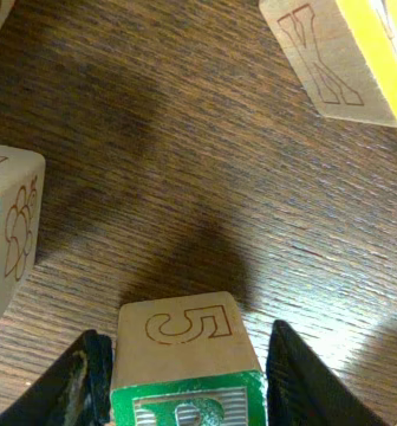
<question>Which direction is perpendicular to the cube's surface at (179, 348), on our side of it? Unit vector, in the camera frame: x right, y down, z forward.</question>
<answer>[-0.07, -0.93, -0.37]</answer>
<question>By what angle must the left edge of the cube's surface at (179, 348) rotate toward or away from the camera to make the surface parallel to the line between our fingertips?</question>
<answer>Turn it toward the camera by 6 deg</answer>
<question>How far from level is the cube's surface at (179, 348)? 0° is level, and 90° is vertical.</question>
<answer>86 deg</answer>
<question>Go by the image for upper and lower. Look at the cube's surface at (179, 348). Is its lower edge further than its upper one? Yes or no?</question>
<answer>No</answer>
